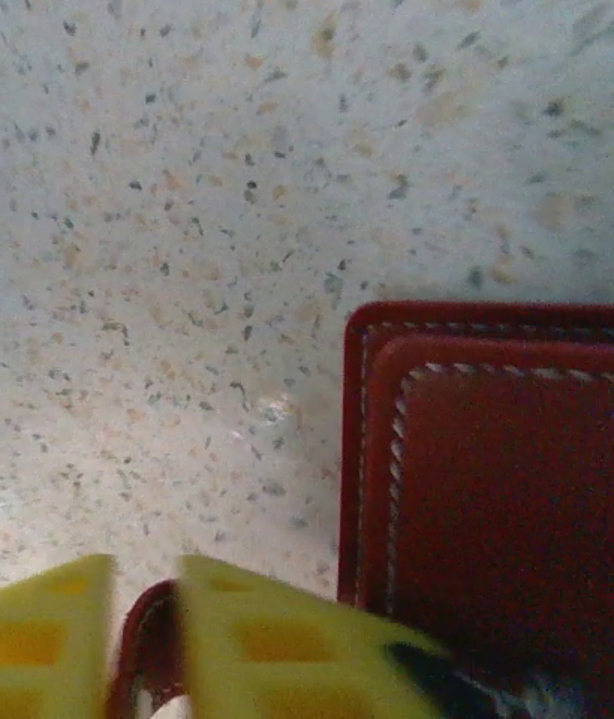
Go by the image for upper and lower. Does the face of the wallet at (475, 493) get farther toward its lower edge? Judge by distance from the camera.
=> yes
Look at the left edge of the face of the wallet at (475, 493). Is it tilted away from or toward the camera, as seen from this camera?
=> away
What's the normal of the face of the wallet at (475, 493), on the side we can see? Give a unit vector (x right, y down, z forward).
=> [-0.39, 0.11, -0.92]
